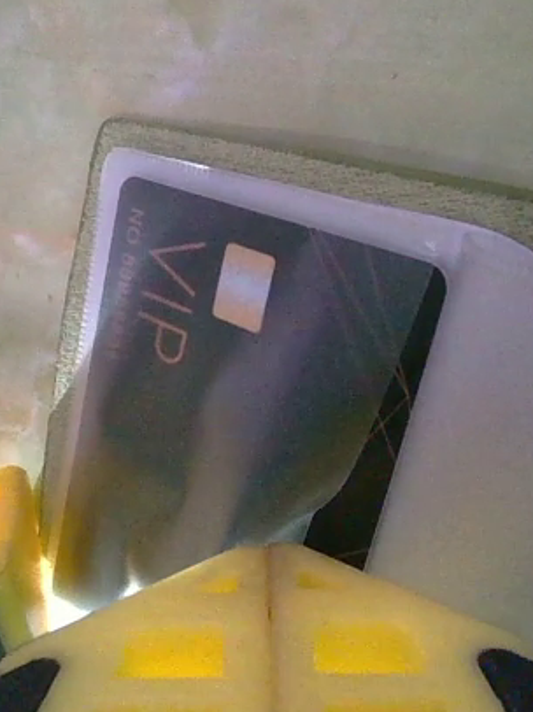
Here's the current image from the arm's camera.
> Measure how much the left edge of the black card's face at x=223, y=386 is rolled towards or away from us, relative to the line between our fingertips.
33 degrees away from us.
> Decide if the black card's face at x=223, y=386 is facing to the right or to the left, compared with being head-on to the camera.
To the left.
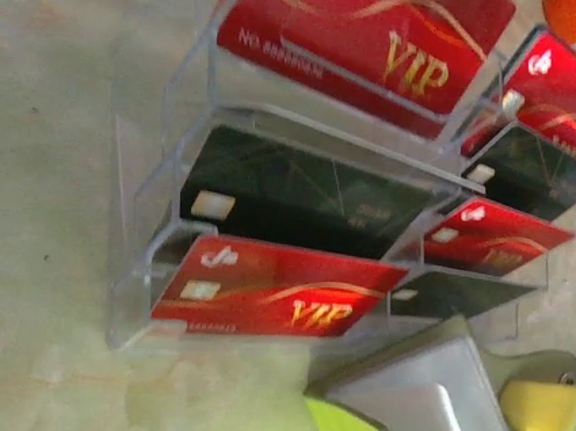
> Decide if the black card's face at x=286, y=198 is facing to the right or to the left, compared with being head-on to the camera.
To the right.
